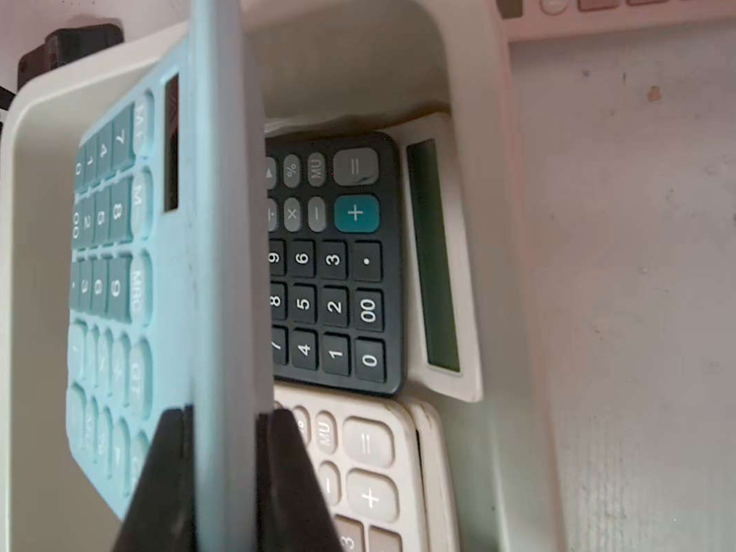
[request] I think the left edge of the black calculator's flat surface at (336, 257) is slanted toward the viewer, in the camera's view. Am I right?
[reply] No.
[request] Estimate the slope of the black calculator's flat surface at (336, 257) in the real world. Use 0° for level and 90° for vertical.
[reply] 1°.
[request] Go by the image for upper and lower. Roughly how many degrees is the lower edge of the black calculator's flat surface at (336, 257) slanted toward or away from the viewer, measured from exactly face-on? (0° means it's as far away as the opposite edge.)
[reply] Away by 6°.
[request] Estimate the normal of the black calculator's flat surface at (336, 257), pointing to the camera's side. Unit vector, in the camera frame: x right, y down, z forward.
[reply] x=-0.31, y=0.12, z=-0.94
